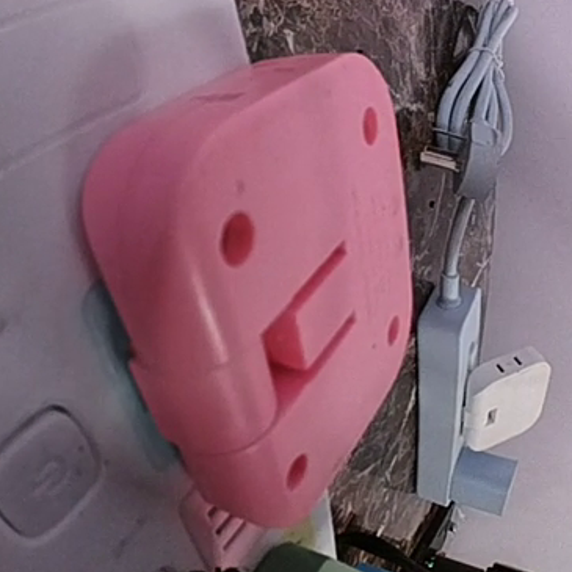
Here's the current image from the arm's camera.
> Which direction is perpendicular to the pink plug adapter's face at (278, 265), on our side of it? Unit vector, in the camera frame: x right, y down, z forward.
(0.82, 0.16, -0.55)
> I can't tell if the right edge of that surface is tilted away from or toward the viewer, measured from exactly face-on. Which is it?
Away from the viewer.
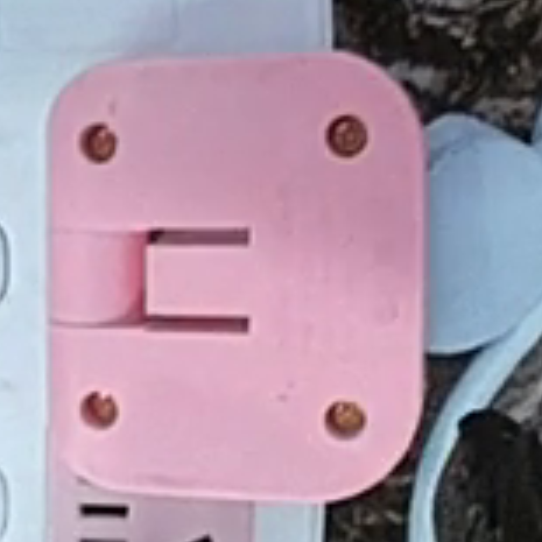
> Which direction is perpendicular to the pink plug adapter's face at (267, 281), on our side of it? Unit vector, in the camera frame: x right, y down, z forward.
(-0.18, 0.13, -0.98)
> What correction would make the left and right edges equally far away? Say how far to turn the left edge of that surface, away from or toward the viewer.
Turn it 11° toward the viewer.
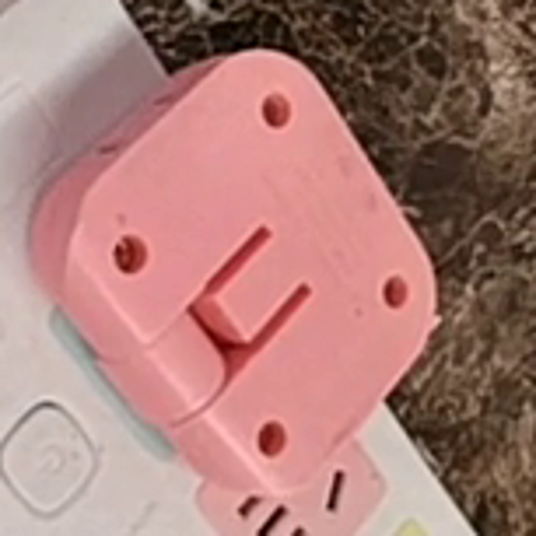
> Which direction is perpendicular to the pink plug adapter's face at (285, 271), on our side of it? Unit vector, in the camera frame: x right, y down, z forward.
(0.58, 0.01, -0.82)
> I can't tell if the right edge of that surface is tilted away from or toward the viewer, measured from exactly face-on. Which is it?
Away from the viewer.
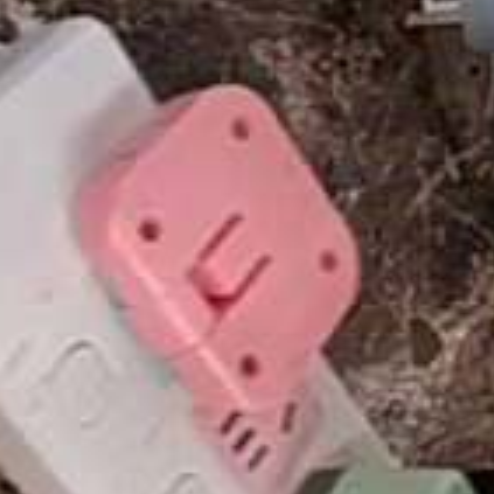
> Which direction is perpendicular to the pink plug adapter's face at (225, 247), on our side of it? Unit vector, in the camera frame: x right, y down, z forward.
(0.64, -0.11, -0.76)
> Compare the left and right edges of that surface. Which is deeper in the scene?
The right edge.
